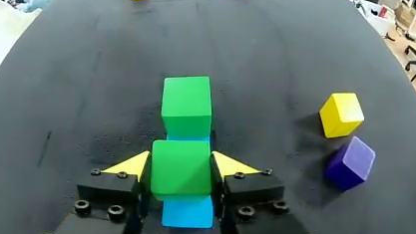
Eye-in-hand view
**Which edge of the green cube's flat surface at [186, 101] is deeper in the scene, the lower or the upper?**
Upper

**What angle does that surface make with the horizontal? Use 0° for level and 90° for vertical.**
1°

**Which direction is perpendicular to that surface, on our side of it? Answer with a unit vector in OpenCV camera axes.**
(0.04, -0.51, -0.86)

